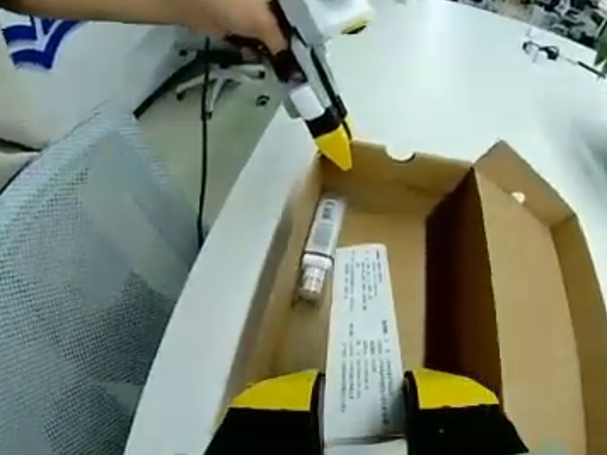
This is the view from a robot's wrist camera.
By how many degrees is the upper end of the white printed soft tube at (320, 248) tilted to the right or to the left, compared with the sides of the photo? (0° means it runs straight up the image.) Right by 15 deg.
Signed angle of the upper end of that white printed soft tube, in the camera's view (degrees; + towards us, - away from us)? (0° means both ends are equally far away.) -33
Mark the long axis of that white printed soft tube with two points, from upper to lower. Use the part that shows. (335, 196) and (306, 300)
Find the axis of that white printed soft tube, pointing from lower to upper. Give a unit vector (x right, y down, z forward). [0.26, -0.78, 0.56]
